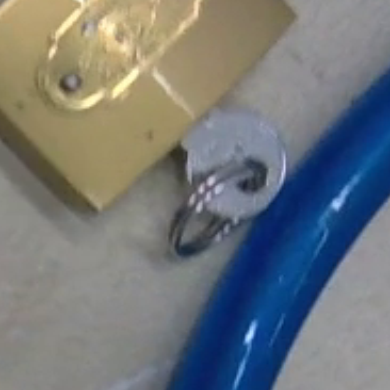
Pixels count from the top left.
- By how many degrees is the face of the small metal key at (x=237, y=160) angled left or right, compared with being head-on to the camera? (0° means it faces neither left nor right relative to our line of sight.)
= Right by 34 degrees
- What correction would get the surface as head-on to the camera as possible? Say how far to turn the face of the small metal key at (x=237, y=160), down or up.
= Turn it down by 11 degrees
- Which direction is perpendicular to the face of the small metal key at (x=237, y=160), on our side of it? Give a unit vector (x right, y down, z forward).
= [0.52, -0.13, -0.84]
